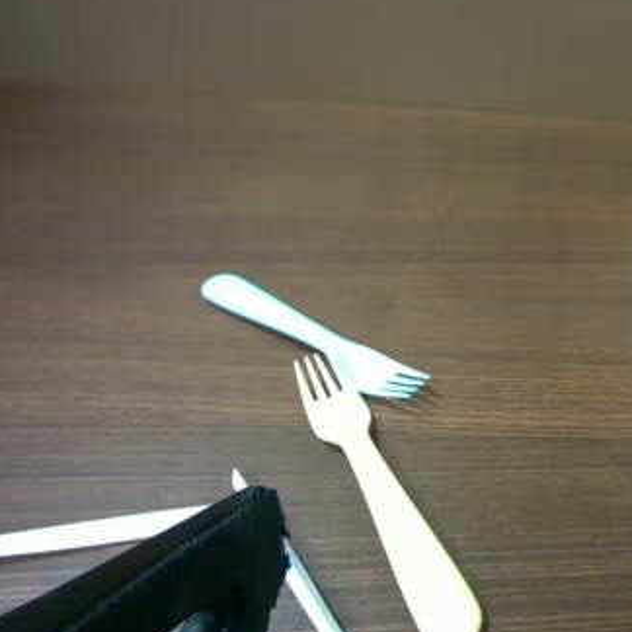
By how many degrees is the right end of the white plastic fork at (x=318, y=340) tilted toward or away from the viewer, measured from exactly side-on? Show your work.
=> Ends: right (x=419, y=395); left (x=207, y=279)
Axis, left to right (right, down, forward): (0.66, 0.38, -0.64)
Result: Toward the viewer by 40 degrees
